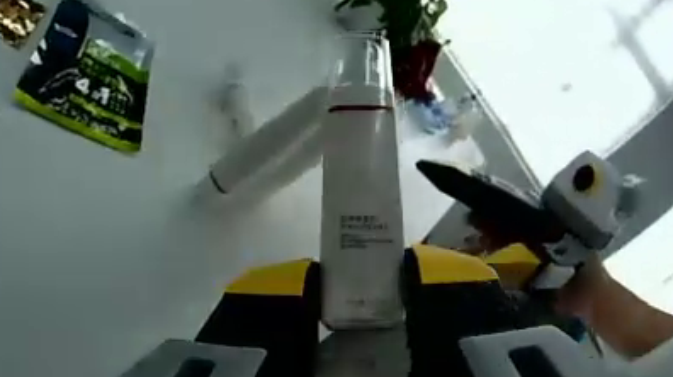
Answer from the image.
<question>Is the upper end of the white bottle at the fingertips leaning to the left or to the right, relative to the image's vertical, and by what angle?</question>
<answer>0 deg.</answer>
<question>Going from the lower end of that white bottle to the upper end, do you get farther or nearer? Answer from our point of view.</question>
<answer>Farther.</answer>
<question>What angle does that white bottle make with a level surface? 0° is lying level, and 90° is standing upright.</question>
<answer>17 deg.</answer>
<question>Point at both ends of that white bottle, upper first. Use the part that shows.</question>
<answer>(359,34) and (360,329)</answer>
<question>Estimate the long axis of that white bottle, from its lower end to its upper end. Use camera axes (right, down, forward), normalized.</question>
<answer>(0.03, -0.93, 0.36)</answer>
